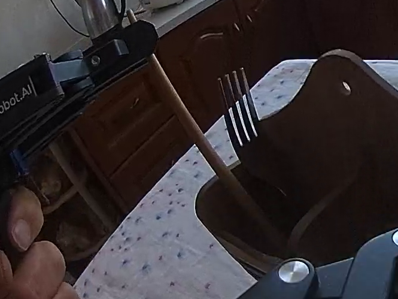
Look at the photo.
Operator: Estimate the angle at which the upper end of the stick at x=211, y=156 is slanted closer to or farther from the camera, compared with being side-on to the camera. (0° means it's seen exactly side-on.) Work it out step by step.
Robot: Ends: upper x=148, y=56; lower x=287, y=246
Axis, lower to upper (right, down, forward): (-0.61, -0.79, 0.00)
Result: Closer to the camera by 2 degrees.
